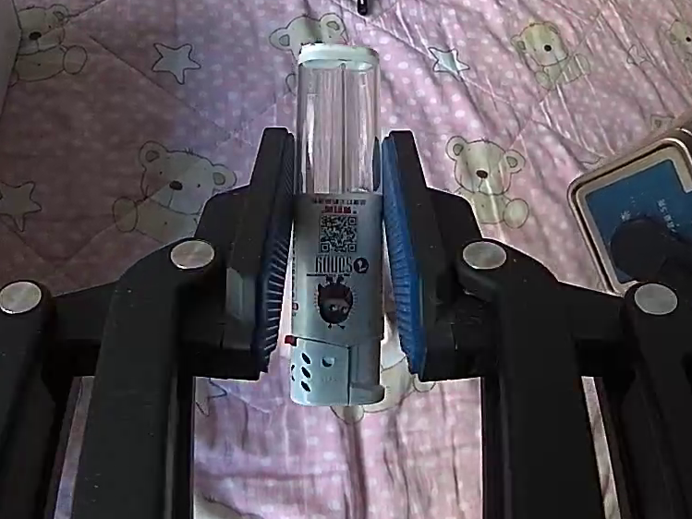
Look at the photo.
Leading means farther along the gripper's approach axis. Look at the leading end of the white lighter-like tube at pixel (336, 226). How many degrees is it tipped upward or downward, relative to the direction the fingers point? 45 degrees upward.
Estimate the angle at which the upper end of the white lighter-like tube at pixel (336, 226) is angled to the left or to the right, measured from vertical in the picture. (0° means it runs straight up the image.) 0 degrees.
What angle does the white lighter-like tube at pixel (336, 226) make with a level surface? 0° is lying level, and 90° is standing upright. 11 degrees.
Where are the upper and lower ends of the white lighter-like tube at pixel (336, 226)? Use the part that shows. (336, 44) and (336, 405)
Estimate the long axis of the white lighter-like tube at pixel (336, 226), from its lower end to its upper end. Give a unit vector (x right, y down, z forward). x=0.00, y=-1.00, z=0.05
